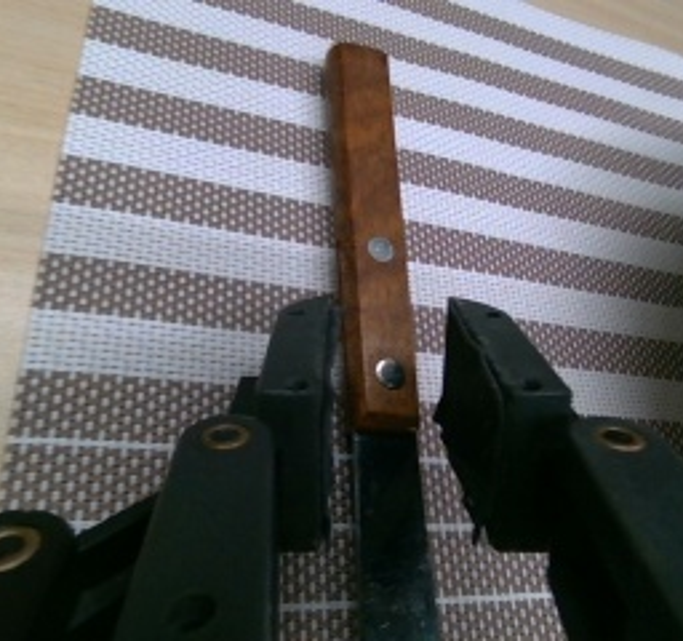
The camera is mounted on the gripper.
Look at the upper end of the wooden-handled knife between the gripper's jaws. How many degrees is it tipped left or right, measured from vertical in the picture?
4 degrees left.

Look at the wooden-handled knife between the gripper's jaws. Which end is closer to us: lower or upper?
Lower.

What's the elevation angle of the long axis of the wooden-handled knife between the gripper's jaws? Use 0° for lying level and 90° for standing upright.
3 degrees.

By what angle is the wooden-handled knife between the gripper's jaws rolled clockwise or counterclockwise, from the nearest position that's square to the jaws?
3 degrees counterclockwise.

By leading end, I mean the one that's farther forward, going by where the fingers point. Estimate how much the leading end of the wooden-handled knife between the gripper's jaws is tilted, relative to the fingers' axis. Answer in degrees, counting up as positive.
50

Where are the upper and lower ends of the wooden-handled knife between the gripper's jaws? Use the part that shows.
x=355, y=42 and x=399, y=638

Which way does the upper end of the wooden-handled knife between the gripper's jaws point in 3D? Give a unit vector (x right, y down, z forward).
(-0.05, -0.92, 0.38)

